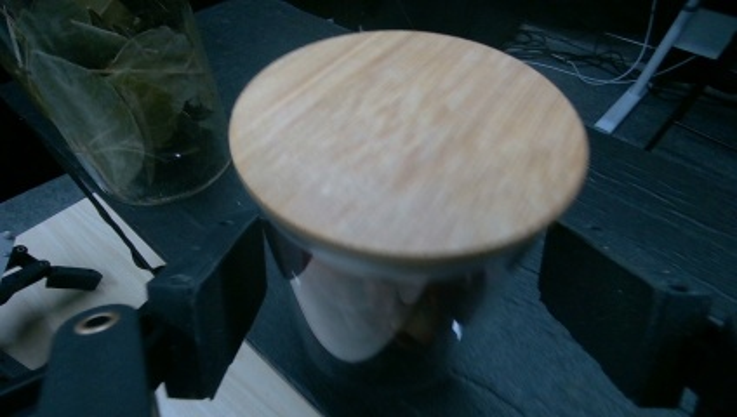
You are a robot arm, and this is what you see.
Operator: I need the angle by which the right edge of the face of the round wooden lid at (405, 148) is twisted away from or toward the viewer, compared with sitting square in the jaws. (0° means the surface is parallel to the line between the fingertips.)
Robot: 0 degrees
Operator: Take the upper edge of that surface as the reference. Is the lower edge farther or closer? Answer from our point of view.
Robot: closer
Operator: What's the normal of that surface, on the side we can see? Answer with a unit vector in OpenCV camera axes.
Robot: (0.02, -0.63, -0.77)
